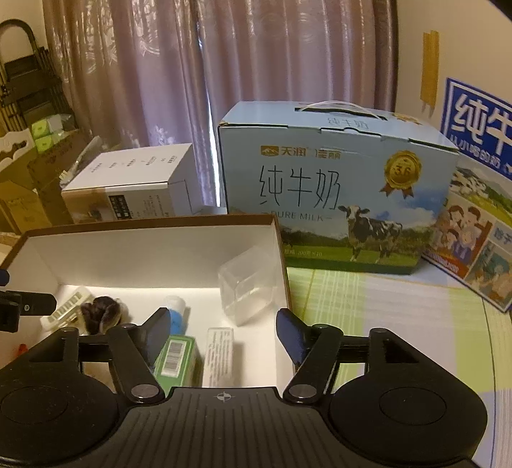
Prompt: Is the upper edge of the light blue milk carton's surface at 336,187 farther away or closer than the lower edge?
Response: Closer.

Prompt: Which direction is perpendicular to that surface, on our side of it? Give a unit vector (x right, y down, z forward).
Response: x=-0.14, y=0.64, z=-0.75

